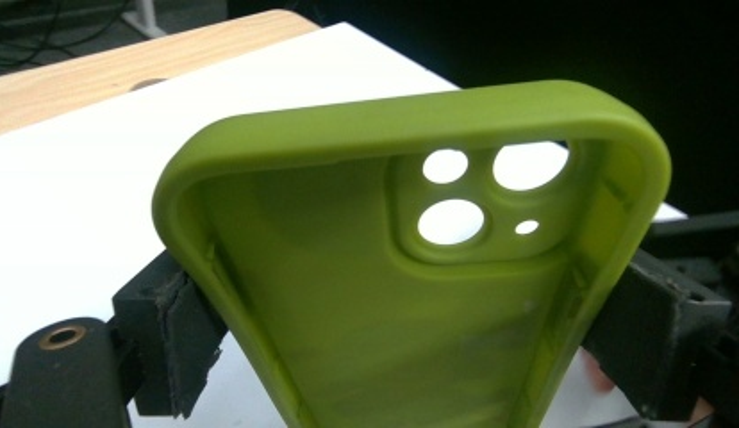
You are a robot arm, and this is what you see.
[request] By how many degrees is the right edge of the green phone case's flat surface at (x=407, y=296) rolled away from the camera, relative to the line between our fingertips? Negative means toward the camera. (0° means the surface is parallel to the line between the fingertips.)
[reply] 2
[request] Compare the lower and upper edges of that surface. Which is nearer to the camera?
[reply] Upper
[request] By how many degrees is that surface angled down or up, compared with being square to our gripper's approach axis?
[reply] 17 degrees down
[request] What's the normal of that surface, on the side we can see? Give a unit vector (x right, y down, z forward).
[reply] (0.06, 0.57, -0.82)
